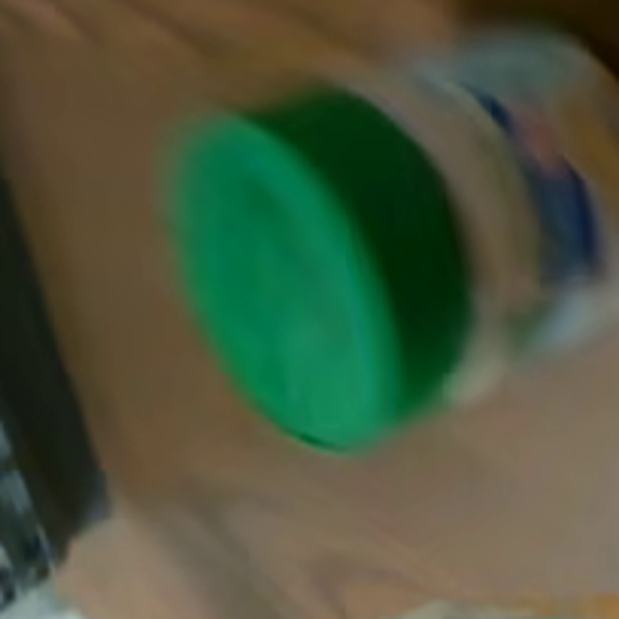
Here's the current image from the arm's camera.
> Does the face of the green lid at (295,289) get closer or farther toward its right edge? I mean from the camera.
Closer
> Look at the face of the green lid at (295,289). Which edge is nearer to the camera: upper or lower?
Upper
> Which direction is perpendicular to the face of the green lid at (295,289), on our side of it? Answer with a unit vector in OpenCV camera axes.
[-0.78, 0.36, -0.51]
